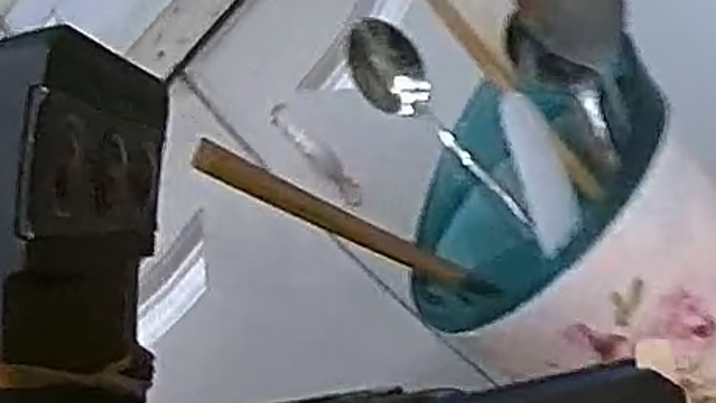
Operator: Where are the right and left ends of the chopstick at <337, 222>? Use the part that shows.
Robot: <484, 288> and <195, 150>
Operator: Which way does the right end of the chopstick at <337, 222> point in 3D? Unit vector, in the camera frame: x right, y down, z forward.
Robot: x=0.90, y=0.40, z=0.19
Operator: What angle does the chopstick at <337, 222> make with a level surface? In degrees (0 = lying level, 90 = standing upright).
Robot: 71 degrees
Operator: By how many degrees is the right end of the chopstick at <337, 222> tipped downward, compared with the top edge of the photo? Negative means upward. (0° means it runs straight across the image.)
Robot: 25
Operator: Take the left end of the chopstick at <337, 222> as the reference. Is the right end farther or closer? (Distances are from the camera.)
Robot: farther
